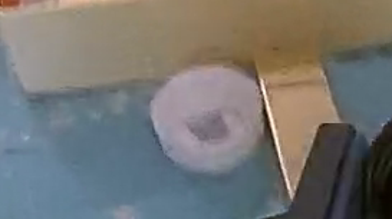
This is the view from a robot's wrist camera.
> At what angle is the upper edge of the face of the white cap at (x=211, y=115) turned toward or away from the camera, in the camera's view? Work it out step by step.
Normal (right, down, forward): x=-0.20, y=-0.63, z=-0.75
Result: 40 deg away from the camera
